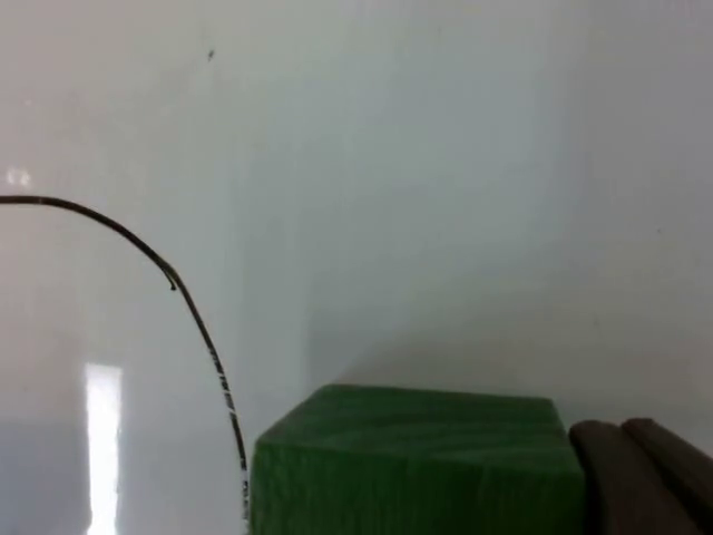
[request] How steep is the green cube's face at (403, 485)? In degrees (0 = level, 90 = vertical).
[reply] 3°
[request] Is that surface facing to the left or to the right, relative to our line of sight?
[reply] Left
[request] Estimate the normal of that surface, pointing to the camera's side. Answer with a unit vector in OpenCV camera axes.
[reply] (-0.23, -0.05, -0.97)
